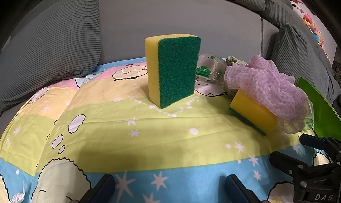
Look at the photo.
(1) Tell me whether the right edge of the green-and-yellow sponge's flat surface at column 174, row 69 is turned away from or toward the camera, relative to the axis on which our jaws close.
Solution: Away
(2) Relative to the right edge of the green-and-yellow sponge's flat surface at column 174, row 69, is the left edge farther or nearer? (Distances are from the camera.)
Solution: Nearer
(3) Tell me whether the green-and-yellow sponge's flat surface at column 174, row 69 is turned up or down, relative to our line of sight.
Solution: Down
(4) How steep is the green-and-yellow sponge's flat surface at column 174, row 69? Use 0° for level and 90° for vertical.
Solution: 89°
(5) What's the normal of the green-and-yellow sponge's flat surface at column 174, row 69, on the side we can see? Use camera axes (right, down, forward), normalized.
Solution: [0.61, 0.44, -0.66]
